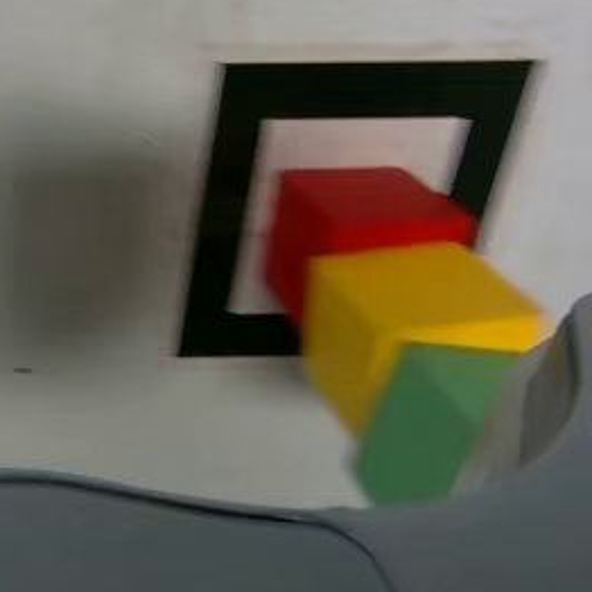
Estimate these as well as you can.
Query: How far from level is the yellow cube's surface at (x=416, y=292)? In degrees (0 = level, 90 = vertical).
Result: 87°
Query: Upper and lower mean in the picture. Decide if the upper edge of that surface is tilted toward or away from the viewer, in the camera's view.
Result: away
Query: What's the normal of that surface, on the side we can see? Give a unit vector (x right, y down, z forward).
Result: x=-0.01, y=-0.87, z=-0.49
